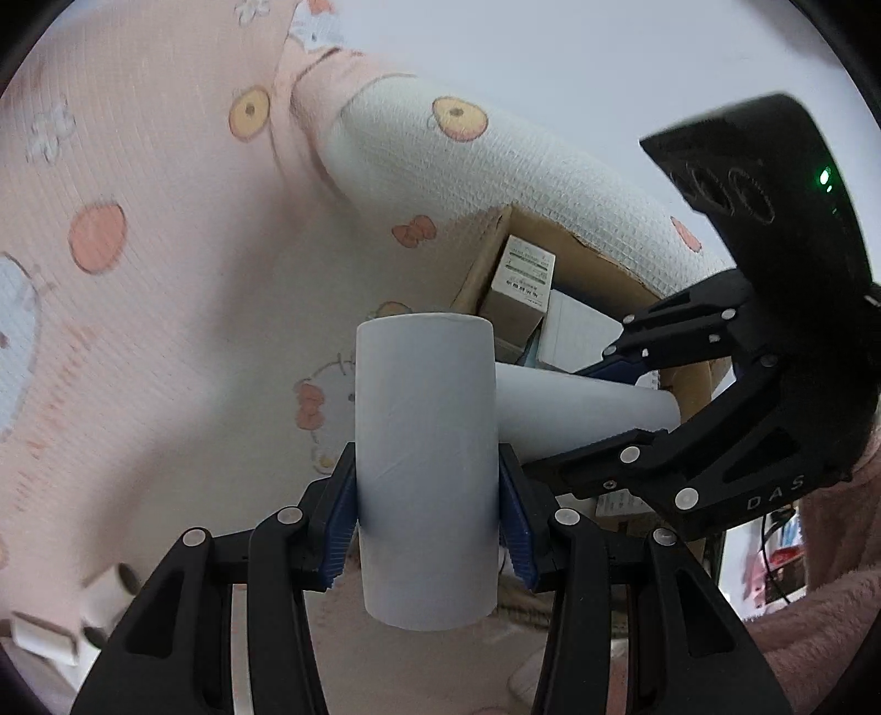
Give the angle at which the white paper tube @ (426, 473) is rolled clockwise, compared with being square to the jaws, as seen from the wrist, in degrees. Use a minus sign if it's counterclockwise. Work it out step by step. Ends: upper (421, 313); lower (432, 630)
Axis, lower to upper (right, down, forward): (-0.03, -0.98, 0.20)
Fingers: (-0.02, -0.24, 0.97)
Result: -2
